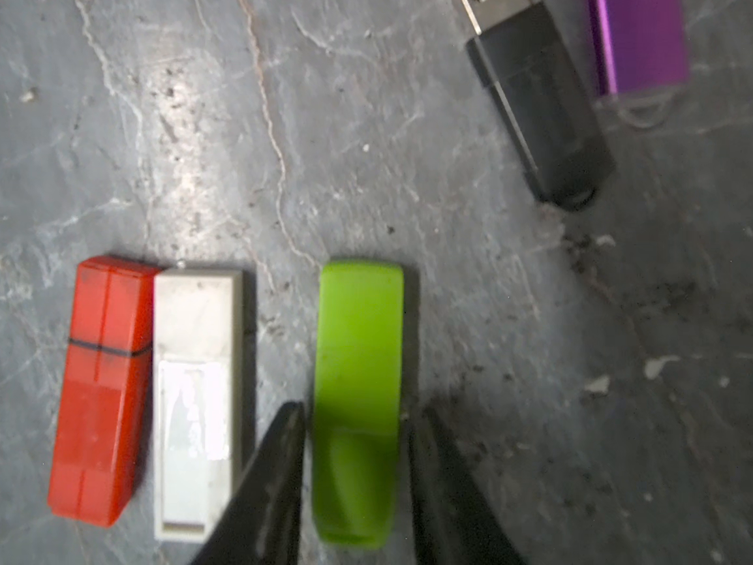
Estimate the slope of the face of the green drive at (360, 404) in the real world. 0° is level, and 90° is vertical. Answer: 6°.
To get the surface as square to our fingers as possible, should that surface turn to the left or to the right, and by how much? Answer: Turn it 2° right.
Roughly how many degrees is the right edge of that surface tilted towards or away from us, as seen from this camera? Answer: 3° towards.
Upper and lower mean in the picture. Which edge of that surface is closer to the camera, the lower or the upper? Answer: Upper.
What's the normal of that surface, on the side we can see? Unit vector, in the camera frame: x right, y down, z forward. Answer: (-0.01, 0.17, -0.99)
